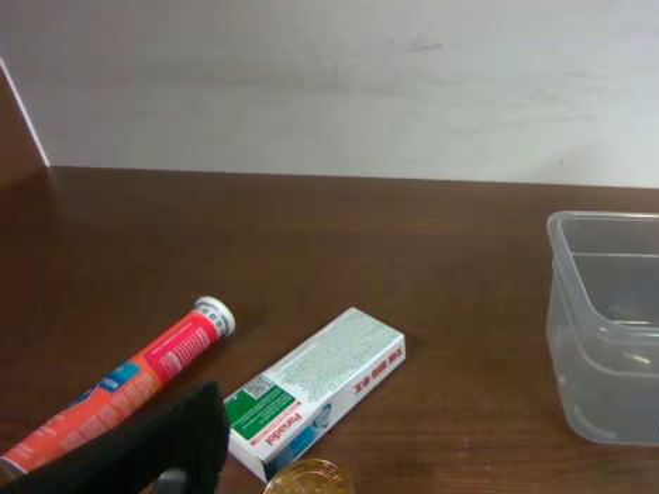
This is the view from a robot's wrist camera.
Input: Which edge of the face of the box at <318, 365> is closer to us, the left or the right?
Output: Right.
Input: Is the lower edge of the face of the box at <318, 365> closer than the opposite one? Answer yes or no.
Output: Yes.
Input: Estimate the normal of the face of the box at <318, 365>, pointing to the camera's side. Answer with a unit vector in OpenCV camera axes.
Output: x=-0.09, y=-0.86, z=-0.51
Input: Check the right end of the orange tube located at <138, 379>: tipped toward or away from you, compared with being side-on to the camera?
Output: Away.
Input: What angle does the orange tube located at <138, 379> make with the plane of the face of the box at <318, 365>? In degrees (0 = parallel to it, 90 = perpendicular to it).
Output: 1°.
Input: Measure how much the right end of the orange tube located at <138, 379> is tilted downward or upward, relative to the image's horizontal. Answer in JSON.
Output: {"direction": "up", "degrees": 38}
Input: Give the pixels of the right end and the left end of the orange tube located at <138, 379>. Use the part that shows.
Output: <228, 309> and <16, 472>
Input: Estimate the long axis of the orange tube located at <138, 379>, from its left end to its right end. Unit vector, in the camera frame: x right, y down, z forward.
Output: x=0.56, y=-0.47, z=0.68
